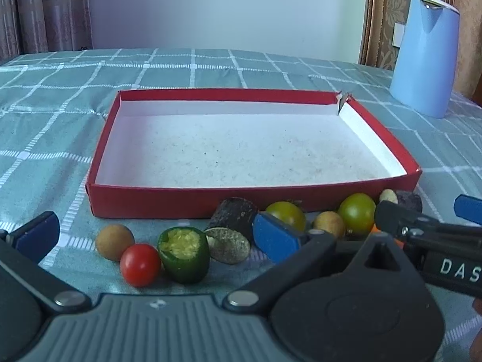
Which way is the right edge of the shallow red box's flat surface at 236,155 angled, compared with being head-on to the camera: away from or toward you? away from me
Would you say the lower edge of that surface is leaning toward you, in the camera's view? yes
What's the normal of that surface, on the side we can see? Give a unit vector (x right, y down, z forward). [0.15, -0.77, -0.62]
